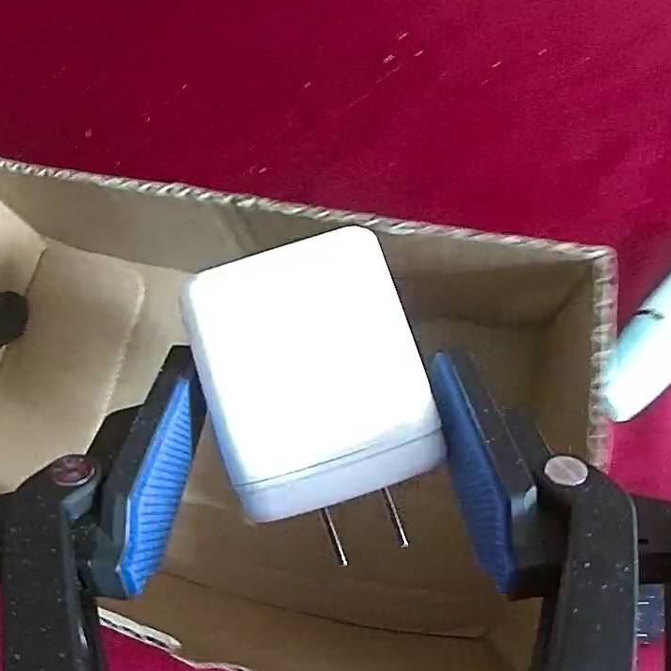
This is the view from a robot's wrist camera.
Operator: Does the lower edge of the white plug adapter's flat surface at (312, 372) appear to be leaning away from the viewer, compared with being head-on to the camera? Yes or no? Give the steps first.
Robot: Normal (right, down, forward): [0.01, -0.22, -0.98]
Result: No
